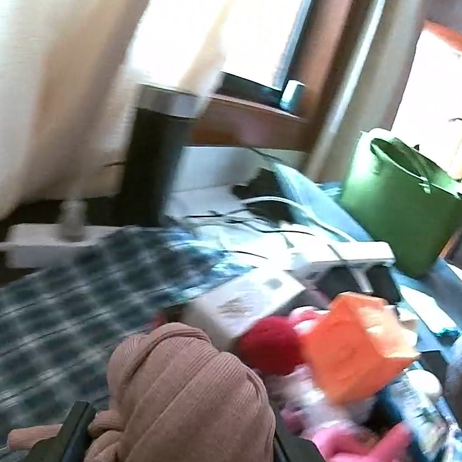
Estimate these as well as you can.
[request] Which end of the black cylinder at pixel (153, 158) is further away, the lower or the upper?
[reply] lower
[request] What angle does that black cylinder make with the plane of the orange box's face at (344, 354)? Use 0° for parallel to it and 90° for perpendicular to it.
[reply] 18 deg
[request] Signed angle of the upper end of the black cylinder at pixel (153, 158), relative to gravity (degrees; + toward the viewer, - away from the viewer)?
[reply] -2
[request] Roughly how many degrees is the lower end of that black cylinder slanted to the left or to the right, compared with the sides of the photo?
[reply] left by 14 deg
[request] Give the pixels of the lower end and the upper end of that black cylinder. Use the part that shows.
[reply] (137, 228) and (171, 88)
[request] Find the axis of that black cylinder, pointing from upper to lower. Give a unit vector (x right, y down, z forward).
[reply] [-0.33, 0.85, 0.41]
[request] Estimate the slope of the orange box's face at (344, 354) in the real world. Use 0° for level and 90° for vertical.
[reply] 70 deg
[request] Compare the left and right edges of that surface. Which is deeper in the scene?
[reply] left
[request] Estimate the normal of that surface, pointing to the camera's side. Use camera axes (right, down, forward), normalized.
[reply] [-0.69, -0.31, -0.65]
